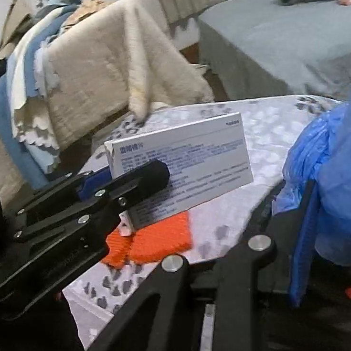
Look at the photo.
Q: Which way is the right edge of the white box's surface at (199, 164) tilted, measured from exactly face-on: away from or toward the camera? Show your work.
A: Normal (right, down, forward): [0.34, 0.10, -0.94]
Result: Away from the camera.
